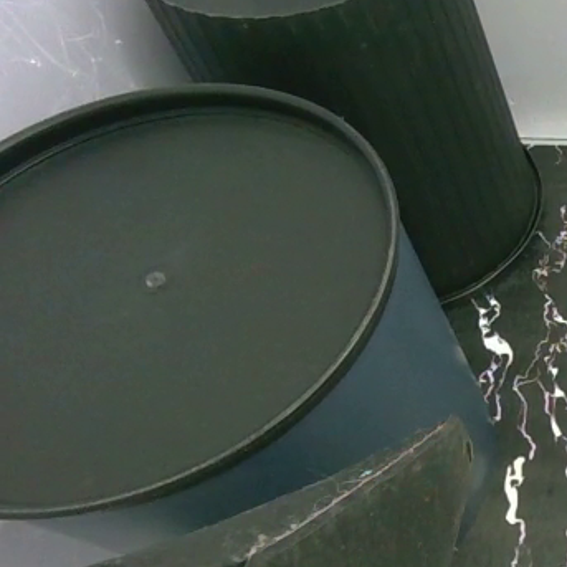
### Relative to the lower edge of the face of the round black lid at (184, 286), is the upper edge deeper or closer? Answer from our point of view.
deeper

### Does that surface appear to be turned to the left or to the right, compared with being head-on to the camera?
left

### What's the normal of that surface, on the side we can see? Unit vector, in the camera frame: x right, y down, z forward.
x=-0.42, y=-0.55, z=-0.72

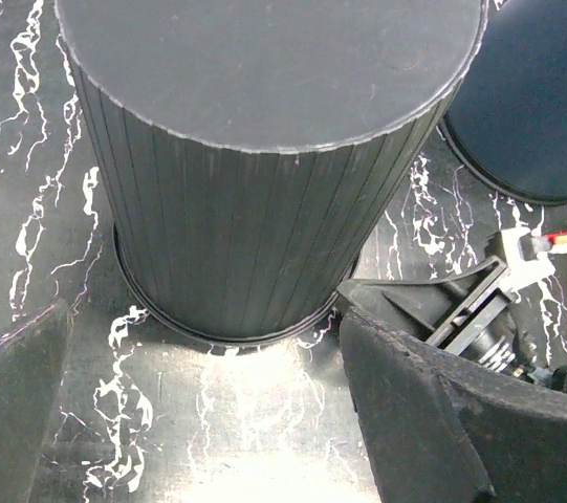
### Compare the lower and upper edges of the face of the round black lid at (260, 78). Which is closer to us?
lower

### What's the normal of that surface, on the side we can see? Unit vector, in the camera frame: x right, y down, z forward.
x=0.12, y=-0.29, z=-0.95

